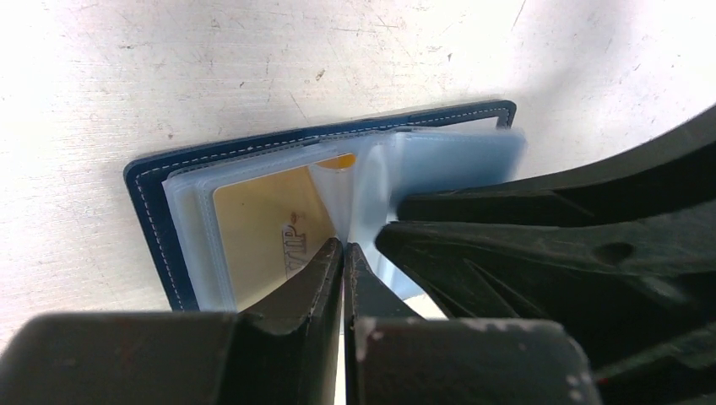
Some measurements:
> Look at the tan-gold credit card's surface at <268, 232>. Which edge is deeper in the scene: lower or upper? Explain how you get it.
Normal (right, down, forward): (0.46, 0.46, -0.76)
Result: lower
